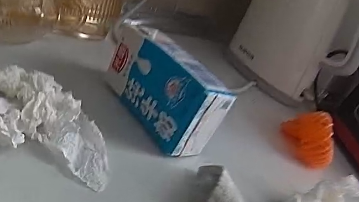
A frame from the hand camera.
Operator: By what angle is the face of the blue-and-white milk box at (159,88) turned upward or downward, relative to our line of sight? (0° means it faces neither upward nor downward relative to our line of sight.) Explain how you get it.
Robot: Normal (right, down, forward): (-0.64, -0.04, -0.77)
Result: 4 degrees up
